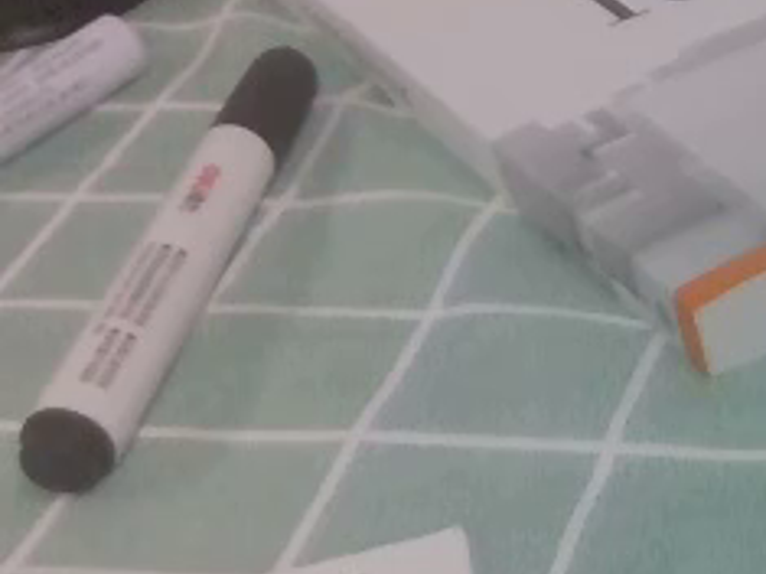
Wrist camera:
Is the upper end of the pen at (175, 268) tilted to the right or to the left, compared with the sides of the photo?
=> right
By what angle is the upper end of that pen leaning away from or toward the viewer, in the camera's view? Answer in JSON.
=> {"direction": "away", "degrees": 51}
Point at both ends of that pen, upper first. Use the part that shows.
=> (297, 51) and (49, 489)
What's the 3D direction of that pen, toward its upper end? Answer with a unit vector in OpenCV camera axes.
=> x=0.24, y=-0.57, z=0.79
